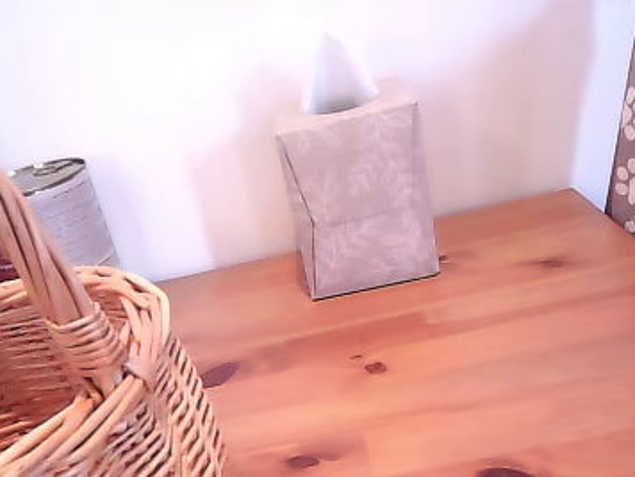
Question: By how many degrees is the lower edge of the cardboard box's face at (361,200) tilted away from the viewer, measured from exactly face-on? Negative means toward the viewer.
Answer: 19

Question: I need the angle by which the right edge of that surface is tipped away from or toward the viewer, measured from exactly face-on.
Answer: away by 4 degrees

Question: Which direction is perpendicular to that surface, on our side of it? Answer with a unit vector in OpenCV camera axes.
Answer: x=0.03, y=0.36, z=-0.93

